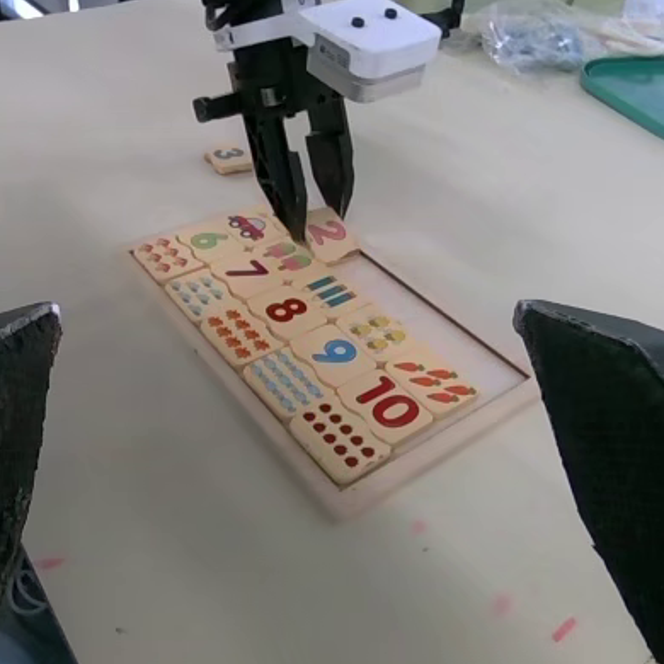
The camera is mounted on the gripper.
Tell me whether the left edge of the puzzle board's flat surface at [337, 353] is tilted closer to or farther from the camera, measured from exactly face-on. closer
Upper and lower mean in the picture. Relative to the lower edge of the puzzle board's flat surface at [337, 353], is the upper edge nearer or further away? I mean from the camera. further away
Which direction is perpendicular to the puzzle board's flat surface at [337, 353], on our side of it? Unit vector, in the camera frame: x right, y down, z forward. x=0.12, y=-0.73, z=-0.68
